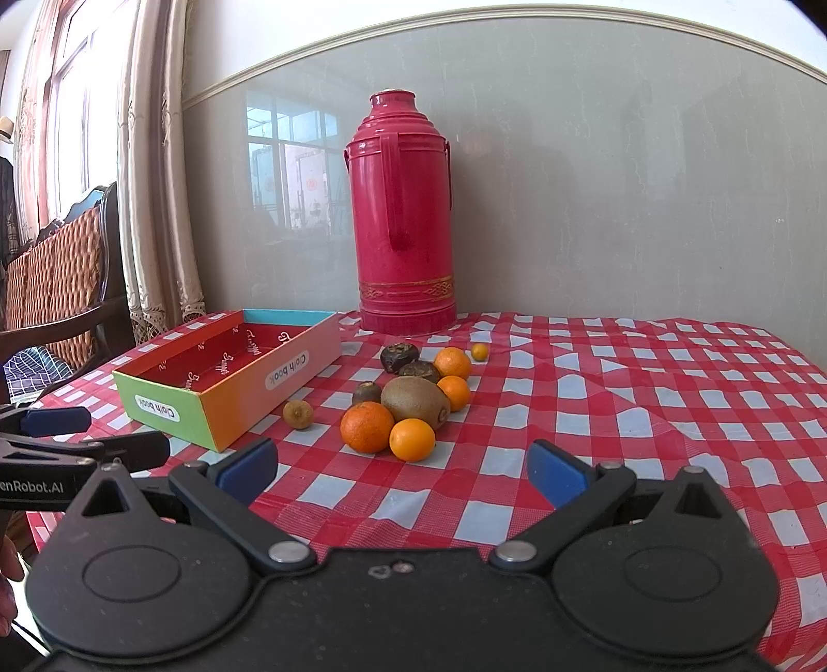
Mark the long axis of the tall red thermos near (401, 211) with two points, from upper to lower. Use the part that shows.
(392, 88) and (409, 335)
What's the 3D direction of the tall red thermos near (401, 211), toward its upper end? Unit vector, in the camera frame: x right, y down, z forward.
x=-0.05, y=-0.94, z=-0.33
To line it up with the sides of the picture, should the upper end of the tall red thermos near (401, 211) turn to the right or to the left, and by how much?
Turn it 4 degrees to the right
